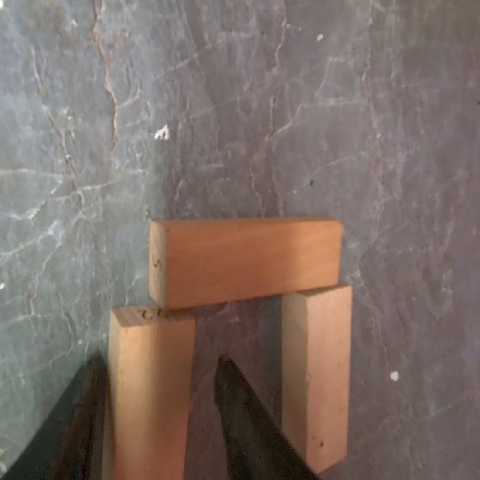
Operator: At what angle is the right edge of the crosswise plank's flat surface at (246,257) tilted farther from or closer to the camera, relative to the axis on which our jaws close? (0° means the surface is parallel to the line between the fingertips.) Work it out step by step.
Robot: Normal (right, down, forward): [0.61, 0.15, -0.78]
Line between the fingertips: [0.96, 0.00, 0.28]
Result: farther by 22 degrees
